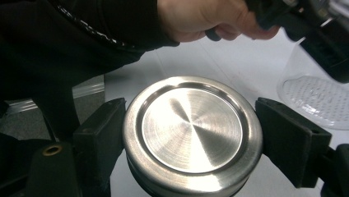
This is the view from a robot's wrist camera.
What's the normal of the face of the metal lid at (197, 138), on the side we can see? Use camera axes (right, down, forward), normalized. [-0.04, -0.61, -0.79]
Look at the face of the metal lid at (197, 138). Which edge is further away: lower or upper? the upper edge
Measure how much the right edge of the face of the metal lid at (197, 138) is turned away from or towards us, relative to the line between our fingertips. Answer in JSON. {"direction": "towards", "degrees": 3}
